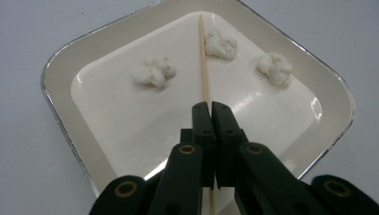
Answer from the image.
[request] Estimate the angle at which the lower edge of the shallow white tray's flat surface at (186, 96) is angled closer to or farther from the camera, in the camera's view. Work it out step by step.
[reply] Normal (right, down, forward): [0.02, -0.44, -0.90]
Result: 30 deg closer
